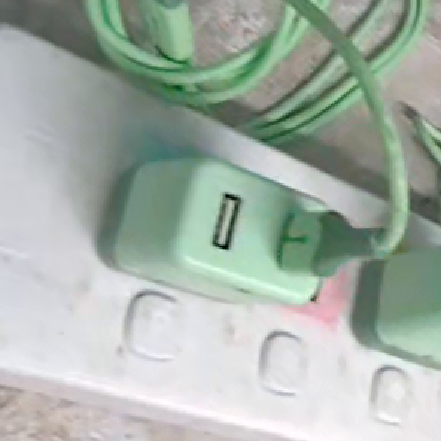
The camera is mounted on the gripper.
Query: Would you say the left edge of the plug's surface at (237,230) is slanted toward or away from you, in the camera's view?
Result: Toward
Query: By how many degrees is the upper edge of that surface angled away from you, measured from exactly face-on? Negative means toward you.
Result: 2
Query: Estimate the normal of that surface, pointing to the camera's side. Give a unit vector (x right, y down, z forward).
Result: x=0.45, y=-0.04, z=-0.89
